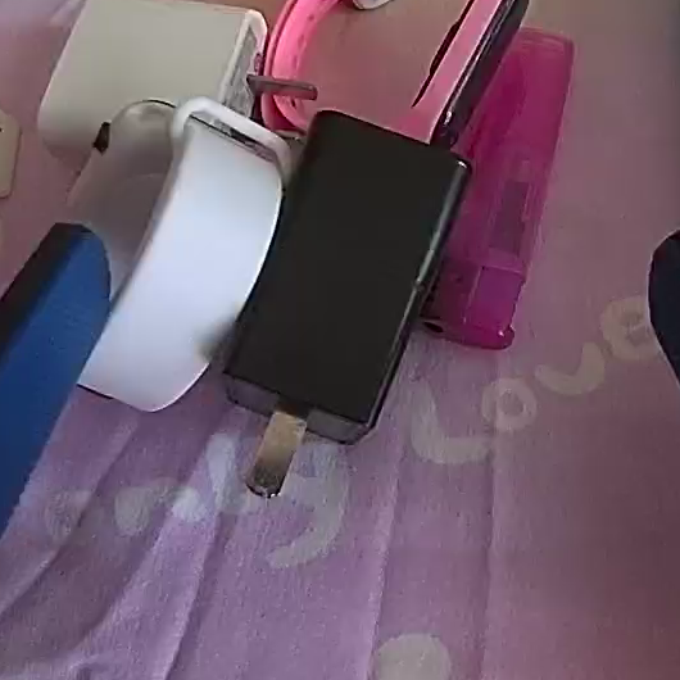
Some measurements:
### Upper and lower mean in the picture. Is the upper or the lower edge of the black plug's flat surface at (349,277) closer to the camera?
Lower.

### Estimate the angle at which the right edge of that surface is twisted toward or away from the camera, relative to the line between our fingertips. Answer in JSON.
{"direction": "away", "degrees": 2}

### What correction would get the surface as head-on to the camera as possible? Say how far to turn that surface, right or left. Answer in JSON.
{"turn": "left", "degrees": 1}

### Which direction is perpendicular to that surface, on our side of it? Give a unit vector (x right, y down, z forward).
x=0.00, y=-0.16, z=-0.99

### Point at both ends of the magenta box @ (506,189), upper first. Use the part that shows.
(542,31) and (466,346)

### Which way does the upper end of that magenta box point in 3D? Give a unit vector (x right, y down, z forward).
x=0.32, y=-0.89, z=0.32

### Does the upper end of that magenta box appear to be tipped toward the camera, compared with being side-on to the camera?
No.

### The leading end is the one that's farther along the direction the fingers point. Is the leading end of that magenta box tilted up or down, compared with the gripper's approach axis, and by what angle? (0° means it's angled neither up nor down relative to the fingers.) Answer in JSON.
{"direction": "up", "degrees": 31}

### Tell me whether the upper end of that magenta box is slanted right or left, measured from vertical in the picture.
Right.

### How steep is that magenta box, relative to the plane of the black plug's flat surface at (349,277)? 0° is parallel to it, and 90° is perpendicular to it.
10 deg.

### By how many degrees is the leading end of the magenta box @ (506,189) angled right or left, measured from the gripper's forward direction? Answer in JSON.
{"direction": "right", "degrees": 20}

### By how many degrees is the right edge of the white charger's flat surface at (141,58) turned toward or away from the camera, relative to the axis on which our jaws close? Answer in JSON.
{"direction": "toward", "degrees": 5}

